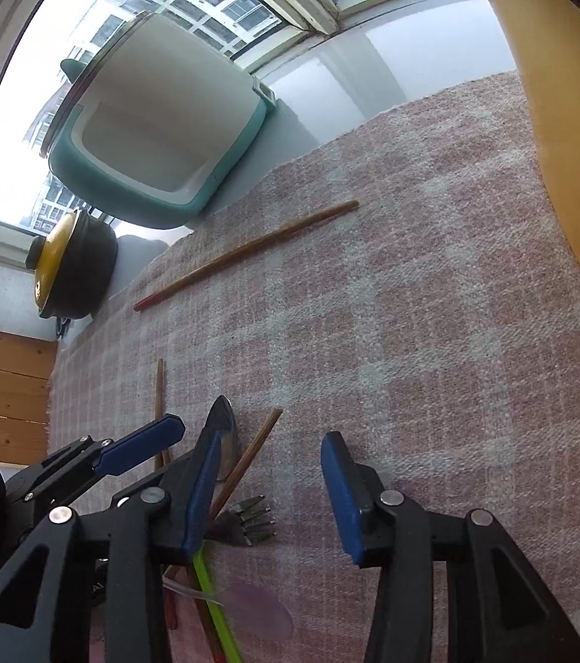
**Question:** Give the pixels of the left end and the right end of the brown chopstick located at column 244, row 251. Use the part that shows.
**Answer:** column 134, row 311 and column 358, row 201

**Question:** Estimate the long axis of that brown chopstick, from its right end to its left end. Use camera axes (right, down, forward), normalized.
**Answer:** [-0.81, 0.20, 0.56]

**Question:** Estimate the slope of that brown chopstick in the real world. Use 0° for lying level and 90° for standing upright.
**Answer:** 0°.

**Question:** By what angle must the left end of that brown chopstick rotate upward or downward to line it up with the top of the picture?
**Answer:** Turn it up by 26°.

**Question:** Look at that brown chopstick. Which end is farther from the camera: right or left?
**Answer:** Left.

